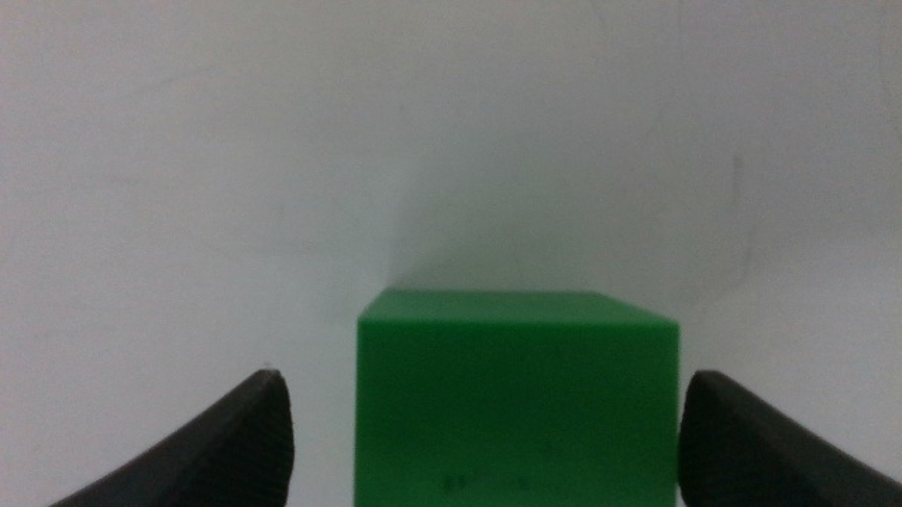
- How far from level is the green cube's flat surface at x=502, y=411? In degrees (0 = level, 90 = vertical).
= 2 degrees
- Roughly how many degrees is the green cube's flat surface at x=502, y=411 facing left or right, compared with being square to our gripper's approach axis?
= 4 degrees right
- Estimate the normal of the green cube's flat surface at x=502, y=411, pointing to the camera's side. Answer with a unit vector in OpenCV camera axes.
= [0.06, 0.05, -1.00]
